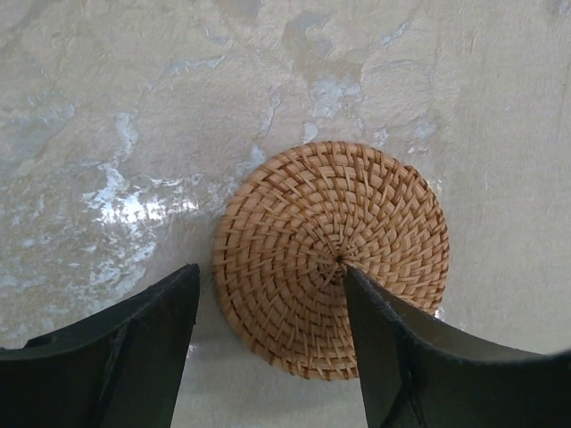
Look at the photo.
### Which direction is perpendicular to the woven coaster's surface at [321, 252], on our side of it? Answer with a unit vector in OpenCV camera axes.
x=0.10, y=0.06, z=-0.99

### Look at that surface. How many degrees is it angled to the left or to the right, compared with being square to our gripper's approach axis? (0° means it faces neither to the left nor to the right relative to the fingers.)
8 degrees to the right

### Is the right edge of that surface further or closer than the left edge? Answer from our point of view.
Further

